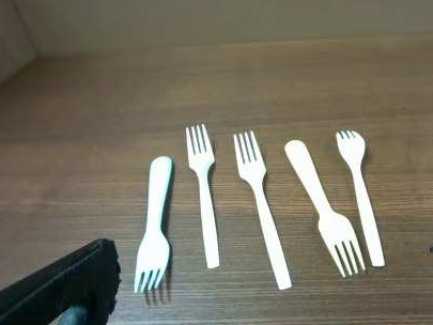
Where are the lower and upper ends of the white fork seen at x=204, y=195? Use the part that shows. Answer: x=213, y=267 and x=196, y=126
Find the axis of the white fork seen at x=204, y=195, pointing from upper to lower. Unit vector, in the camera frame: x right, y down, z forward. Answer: [0.11, 0.65, -0.75]
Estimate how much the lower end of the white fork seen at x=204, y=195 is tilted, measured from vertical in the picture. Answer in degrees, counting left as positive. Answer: -7
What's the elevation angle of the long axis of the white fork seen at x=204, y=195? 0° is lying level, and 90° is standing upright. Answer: 1 degree.
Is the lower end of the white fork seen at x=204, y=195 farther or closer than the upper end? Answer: Closer.
